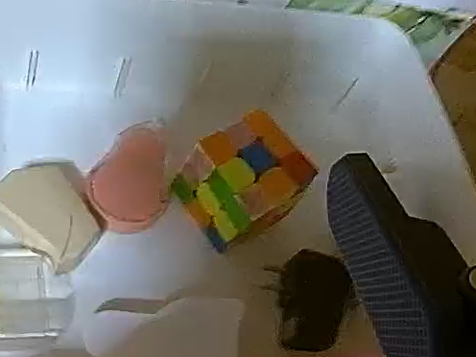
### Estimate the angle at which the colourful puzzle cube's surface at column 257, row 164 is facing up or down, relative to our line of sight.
33 deg up

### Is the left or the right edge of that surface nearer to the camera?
Left

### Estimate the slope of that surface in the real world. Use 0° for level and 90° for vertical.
1 deg

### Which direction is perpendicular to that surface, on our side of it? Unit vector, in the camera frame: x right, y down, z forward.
x=0.34, y=-0.48, z=-0.81

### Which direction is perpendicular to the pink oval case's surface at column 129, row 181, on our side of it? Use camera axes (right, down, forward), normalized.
x=0.38, y=-0.41, z=-0.83

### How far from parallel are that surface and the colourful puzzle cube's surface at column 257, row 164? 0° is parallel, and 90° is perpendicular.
5 deg

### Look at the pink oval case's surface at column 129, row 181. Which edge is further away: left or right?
Right

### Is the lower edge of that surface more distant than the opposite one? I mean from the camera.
No

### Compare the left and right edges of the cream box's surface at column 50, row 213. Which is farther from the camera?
Right

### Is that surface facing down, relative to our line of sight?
No

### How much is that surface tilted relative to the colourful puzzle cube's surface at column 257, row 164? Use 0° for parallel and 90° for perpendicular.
4 deg

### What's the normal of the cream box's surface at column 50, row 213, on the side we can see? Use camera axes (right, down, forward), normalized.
x=0.40, y=-0.48, z=-0.78

